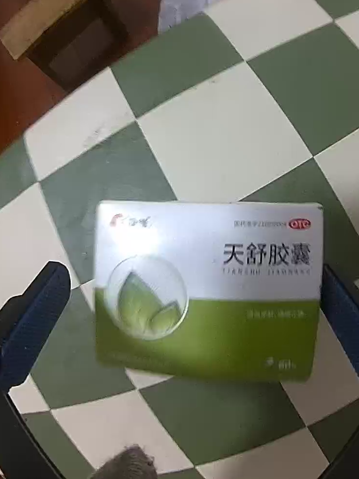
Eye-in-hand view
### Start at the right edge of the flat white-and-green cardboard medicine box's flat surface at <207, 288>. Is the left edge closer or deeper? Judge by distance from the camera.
Deeper

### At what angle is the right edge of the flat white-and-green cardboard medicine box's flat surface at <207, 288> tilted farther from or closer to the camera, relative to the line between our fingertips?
12° closer

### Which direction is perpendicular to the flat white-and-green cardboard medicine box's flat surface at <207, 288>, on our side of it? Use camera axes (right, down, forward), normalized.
x=-0.23, y=-0.04, z=-0.97

